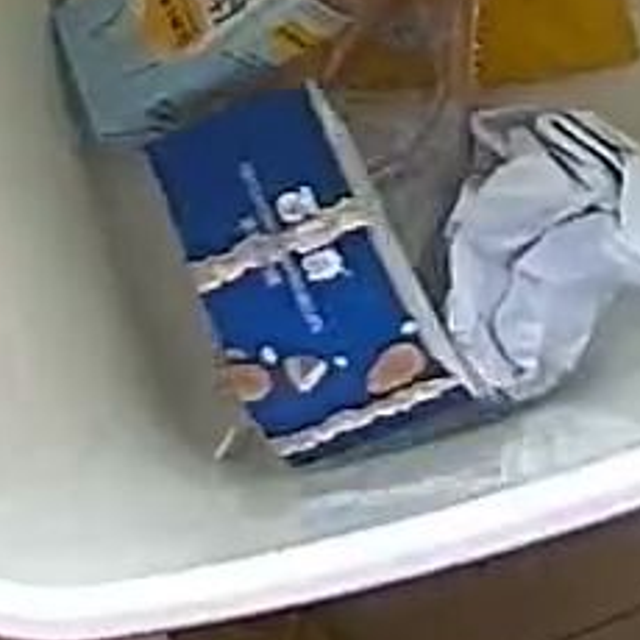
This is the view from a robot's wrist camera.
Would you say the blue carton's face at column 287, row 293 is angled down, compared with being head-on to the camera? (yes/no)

yes

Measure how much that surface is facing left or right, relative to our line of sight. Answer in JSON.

{"direction": "left", "degrees": 20}

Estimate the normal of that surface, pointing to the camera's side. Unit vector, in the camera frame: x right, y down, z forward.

x=-0.29, y=0.43, z=-0.85

